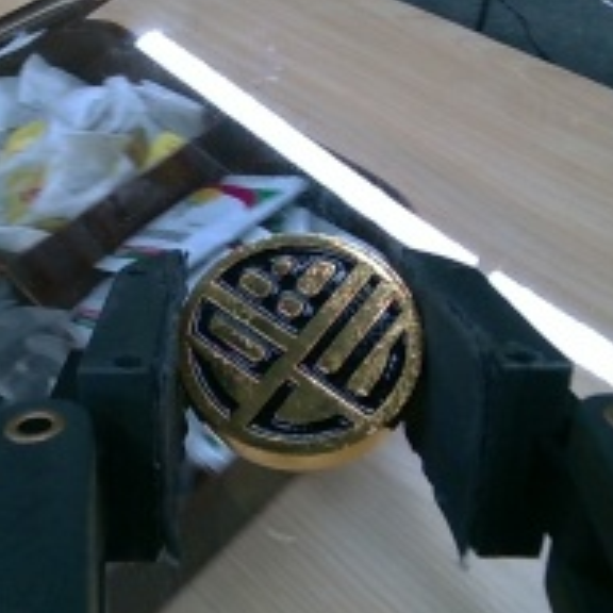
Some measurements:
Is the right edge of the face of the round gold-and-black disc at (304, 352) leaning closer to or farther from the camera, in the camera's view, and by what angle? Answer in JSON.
{"direction": "farther", "degrees": 1}
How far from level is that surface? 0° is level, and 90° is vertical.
10 degrees
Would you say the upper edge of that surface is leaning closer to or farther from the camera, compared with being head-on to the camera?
farther
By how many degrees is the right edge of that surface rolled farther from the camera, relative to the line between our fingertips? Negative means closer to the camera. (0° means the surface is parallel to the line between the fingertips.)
-5
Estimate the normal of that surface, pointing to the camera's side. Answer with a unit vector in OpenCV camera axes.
(0.01, -0.42, -0.91)
